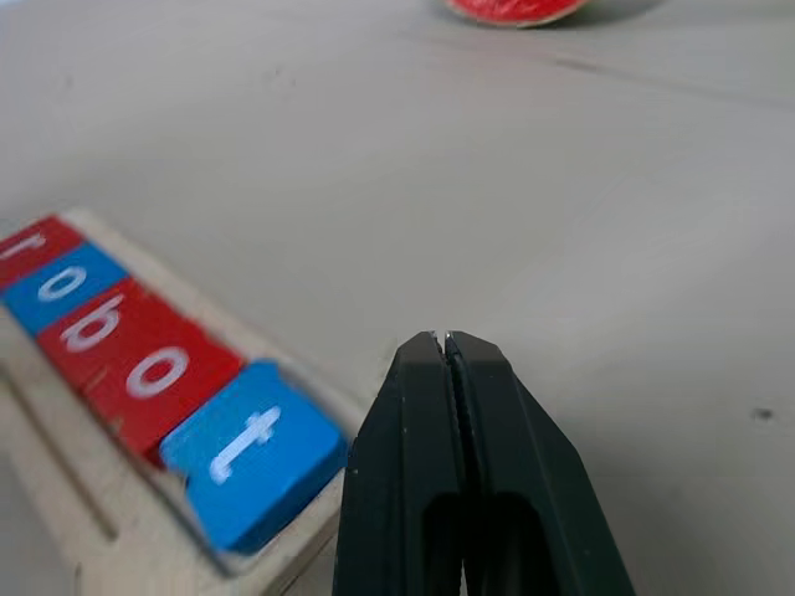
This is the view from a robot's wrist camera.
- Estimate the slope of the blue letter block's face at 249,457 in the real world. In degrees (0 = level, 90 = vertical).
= 2 degrees
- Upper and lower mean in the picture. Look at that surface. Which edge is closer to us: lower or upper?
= the lower edge
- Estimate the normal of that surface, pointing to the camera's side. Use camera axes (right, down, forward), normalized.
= [-0.13, -0.72, -0.69]
